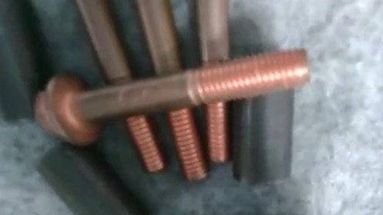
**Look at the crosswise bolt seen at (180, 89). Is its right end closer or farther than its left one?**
Closer.

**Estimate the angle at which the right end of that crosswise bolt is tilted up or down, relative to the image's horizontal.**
11° up.

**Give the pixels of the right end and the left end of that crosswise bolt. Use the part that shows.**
(308, 64) and (36, 118)

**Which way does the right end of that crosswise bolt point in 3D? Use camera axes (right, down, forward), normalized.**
(0.93, -0.19, -0.31)

